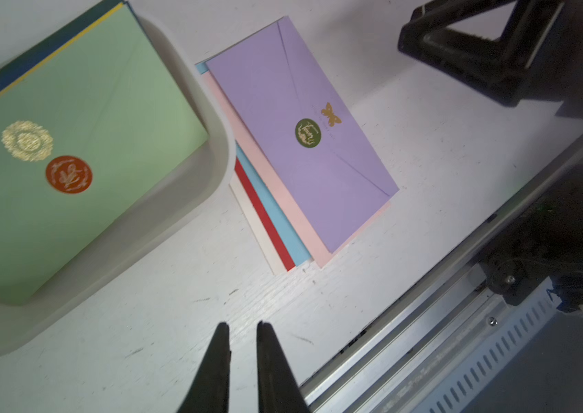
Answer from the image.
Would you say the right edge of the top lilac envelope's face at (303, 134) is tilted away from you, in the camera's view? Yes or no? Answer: yes
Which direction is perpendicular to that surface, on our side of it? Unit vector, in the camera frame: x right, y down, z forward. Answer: x=0.32, y=-0.03, z=-0.95
